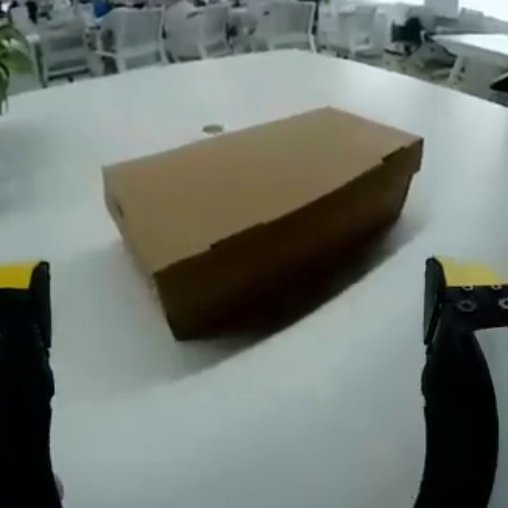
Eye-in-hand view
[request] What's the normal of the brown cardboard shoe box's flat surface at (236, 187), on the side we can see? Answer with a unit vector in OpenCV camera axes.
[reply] (-0.02, -0.71, -0.71)
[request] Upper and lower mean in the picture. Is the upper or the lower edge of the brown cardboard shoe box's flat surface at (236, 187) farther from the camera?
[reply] The upper edge.
